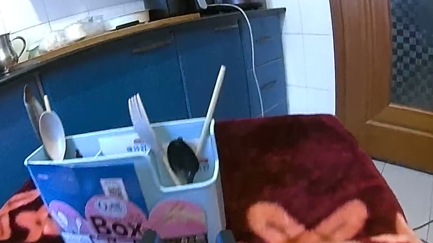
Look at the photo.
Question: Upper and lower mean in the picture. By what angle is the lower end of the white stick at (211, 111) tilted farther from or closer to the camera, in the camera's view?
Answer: 15 deg farther

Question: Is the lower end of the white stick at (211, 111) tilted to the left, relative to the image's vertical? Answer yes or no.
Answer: yes

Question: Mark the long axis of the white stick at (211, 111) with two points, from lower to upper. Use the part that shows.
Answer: (197, 156) and (224, 65)

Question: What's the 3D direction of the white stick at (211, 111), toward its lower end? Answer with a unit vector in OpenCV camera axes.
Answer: [-0.28, 0.92, 0.27]

